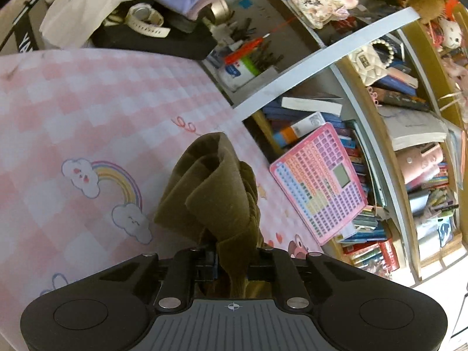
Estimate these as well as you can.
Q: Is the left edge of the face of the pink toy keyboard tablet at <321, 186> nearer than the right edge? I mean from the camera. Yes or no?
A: yes
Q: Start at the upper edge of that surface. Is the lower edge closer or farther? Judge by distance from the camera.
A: farther
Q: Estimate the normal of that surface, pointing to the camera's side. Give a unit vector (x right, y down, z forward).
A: x=0.14, y=0.21, z=-0.97
